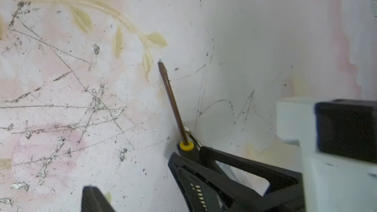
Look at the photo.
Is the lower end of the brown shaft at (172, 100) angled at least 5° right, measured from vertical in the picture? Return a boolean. True
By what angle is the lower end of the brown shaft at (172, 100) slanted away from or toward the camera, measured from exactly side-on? Away by 37°
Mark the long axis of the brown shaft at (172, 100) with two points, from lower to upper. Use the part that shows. (186, 143) and (159, 60)
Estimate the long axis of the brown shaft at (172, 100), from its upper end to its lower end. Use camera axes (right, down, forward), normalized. [0.18, 0.77, 0.62]
